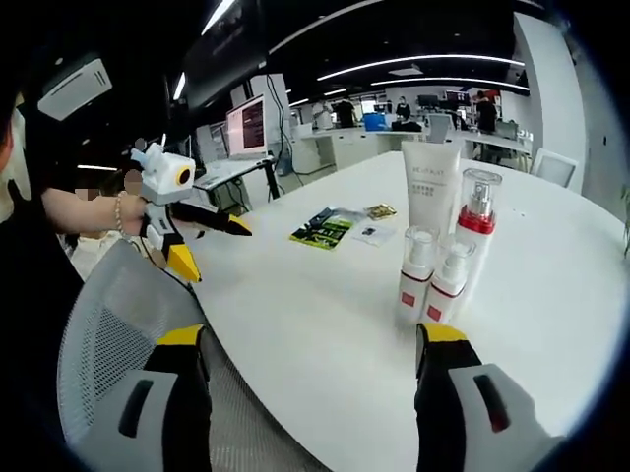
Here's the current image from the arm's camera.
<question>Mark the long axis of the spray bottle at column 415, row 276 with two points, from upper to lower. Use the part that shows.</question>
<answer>column 425, row 227 and column 402, row 324</answer>
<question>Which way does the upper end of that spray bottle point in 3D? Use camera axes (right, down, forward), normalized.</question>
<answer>x=-0.10, y=-0.88, z=-0.46</answer>
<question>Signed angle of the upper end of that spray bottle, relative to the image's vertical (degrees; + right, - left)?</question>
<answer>13</answer>
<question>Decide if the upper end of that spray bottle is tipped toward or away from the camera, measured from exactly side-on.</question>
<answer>toward</answer>
